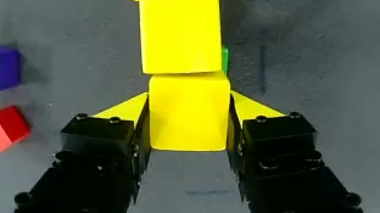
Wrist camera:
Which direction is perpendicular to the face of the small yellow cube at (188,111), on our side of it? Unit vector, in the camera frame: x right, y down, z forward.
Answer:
(-0.05, 0.30, -0.95)
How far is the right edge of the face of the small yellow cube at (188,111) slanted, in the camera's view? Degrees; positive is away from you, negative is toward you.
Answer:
-3
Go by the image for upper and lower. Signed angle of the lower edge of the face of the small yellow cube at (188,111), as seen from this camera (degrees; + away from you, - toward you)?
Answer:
18
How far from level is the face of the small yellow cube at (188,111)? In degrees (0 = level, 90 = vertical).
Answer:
1 degree
